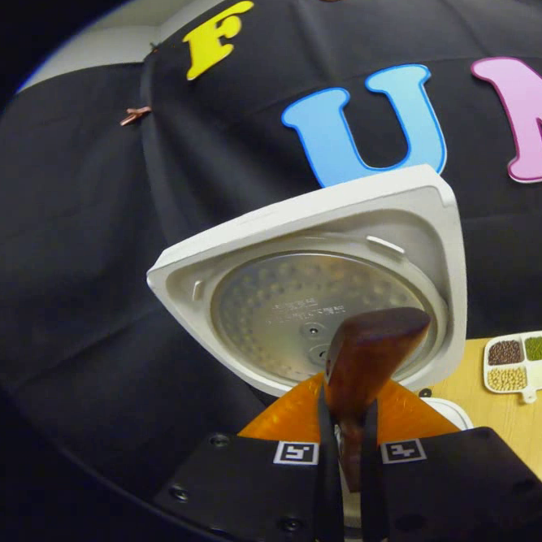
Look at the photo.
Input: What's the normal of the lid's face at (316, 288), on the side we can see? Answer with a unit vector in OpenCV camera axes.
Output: x=-0.34, y=0.51, z=-0.79
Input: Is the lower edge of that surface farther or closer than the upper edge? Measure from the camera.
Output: farther
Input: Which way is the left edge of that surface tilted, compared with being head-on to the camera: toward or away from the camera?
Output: away from the camera
